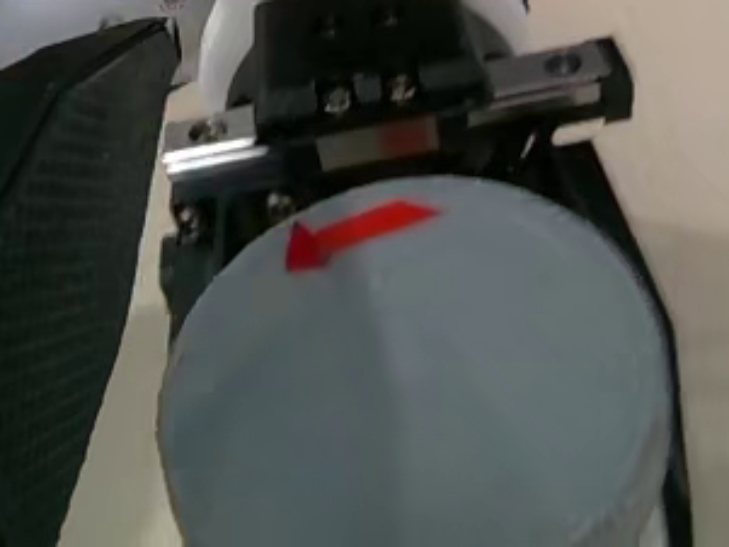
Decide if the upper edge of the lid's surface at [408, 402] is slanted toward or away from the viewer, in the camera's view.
away from the viewer
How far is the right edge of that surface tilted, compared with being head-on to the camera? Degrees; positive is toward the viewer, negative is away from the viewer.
12
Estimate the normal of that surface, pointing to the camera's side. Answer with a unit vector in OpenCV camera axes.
[-0.21, -0.61, -0.76]
